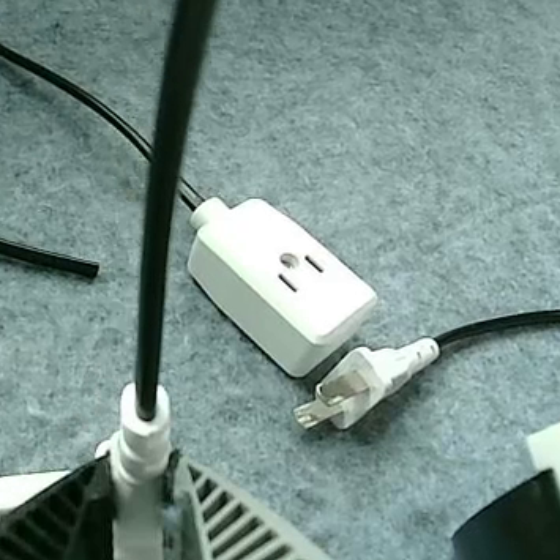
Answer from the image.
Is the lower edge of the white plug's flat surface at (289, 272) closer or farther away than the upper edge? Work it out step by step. Normal (right, down, forward): x=0.33, y=-0.62, z=-0.71
Result: Closer
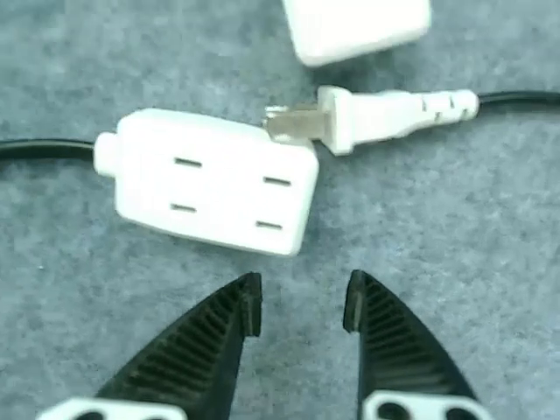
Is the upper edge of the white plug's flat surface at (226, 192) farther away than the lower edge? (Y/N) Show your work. Normal (right, down, forward): x=-0.05, y=0.33, z=-0.94
Result: N
